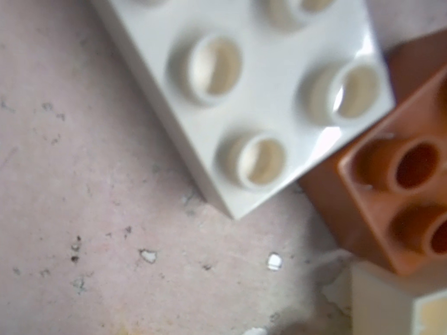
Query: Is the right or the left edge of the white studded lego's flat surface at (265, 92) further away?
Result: the right edge
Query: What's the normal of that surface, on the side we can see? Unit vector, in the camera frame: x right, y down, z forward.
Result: [0.32, 0.07, -0.94]
